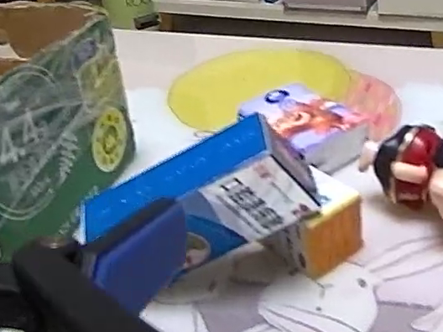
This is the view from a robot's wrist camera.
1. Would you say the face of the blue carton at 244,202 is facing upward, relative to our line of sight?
No.
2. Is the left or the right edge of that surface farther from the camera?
Right.
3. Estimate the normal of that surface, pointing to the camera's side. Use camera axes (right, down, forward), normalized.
(0.13, 0.74, -0.66)
